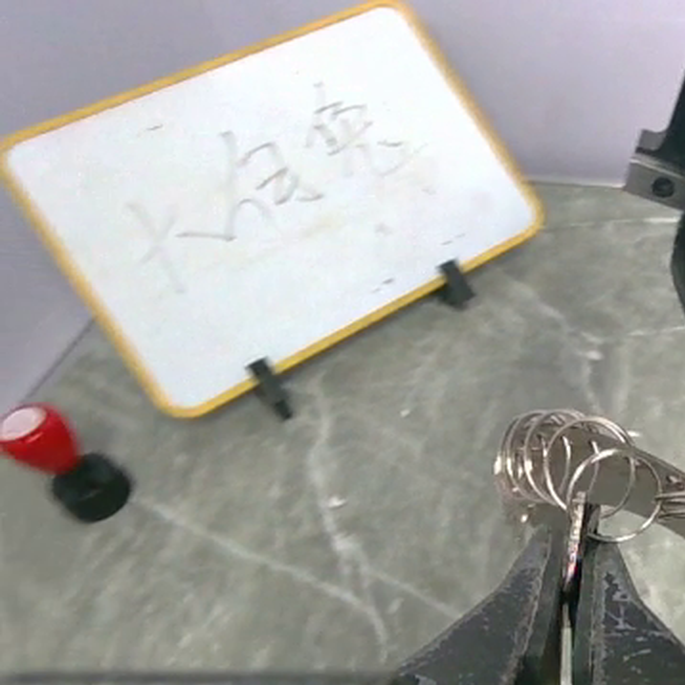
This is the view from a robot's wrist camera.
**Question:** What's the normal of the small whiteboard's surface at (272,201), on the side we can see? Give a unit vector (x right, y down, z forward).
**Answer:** x=-0.03, y=-0.30, z=-0.95

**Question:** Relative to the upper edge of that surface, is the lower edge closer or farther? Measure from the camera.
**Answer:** Closer.

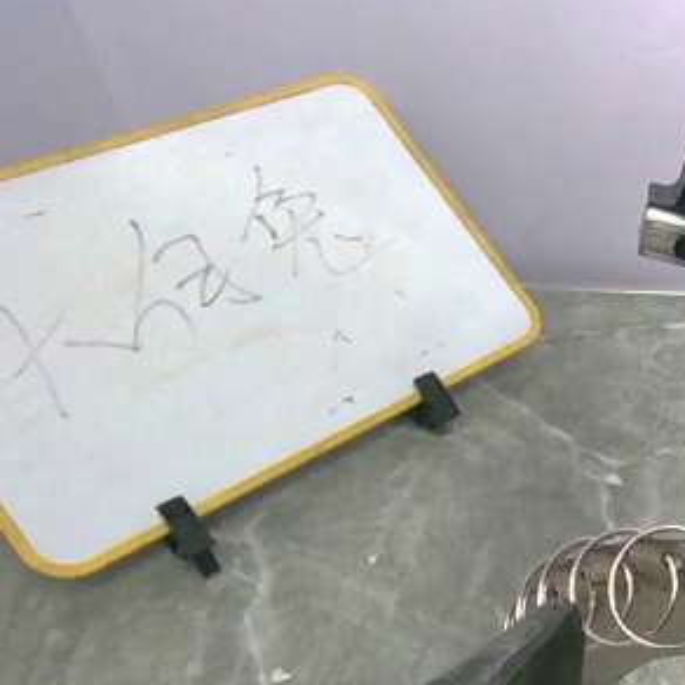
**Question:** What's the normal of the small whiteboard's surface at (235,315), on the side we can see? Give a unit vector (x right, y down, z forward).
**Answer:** x=0.04, y=-0.48, z=-0.88

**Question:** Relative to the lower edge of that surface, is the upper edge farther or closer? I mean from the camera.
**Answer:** Farther.

